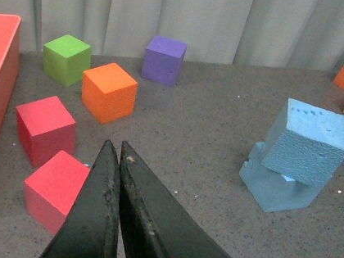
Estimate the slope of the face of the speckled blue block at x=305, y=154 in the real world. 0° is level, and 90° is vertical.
90 degrees
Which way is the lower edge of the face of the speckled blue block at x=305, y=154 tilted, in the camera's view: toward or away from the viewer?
Away from the viewer
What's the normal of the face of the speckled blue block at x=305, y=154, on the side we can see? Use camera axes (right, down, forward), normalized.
x=-0.31, y=0.57, z=-0.76
